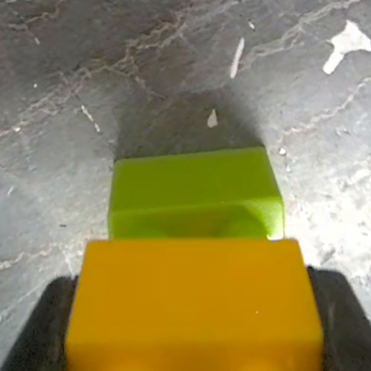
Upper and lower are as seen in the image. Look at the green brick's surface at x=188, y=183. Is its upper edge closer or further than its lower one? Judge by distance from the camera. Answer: Further
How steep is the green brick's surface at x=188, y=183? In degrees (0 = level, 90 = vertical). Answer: 87°
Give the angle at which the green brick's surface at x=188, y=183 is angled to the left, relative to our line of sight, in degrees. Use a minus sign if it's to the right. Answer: 8
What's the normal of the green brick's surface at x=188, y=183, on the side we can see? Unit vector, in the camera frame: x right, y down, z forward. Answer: [-0.07, -0.85, -0.52]
